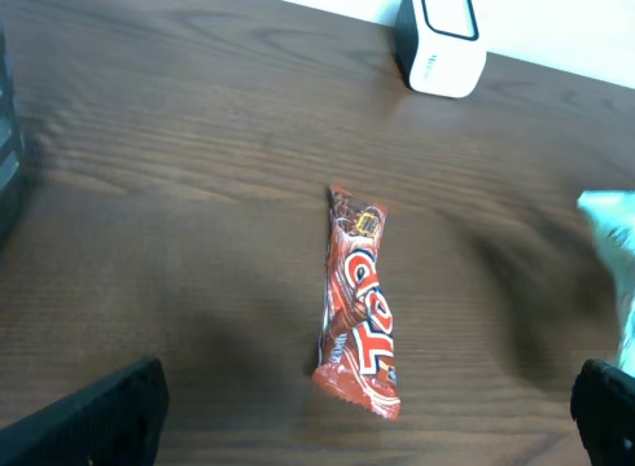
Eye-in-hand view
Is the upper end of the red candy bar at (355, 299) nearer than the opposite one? No.
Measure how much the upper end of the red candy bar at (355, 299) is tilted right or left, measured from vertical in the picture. 2 deg left.
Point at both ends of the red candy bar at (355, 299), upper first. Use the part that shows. (352, 185) and (358, 422)
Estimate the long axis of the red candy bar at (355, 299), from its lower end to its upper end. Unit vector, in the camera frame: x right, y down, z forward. (0.04, -0.71, 0.71)
